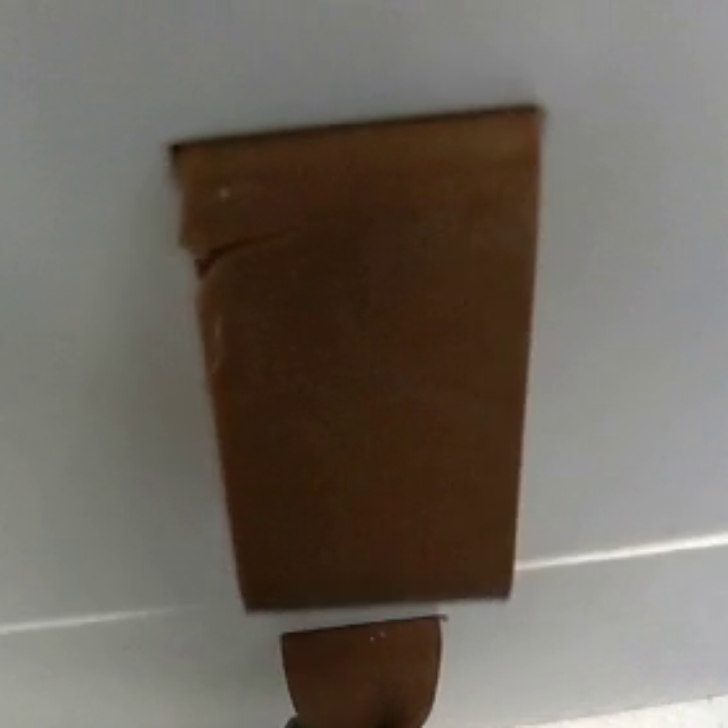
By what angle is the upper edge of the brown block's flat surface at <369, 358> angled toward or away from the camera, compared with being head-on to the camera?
Toward by 33 degrees.
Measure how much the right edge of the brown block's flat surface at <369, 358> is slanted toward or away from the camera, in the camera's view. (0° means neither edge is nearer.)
Away by 3 degrees.
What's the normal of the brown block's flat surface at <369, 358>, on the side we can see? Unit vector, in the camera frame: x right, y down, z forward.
[0.03, 0.54, -0.84]
